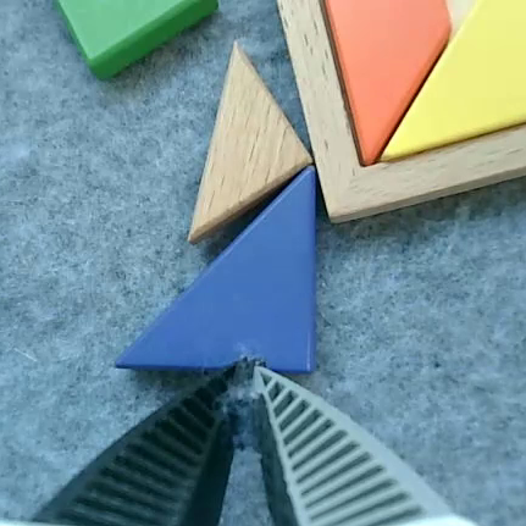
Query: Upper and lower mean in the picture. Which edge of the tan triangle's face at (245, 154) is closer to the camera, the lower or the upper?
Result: Lower
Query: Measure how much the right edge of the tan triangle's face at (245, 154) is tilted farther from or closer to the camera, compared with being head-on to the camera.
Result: 12° closer
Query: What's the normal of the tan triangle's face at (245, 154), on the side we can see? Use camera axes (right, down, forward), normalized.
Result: (-0.17, -0.12, -0.98)
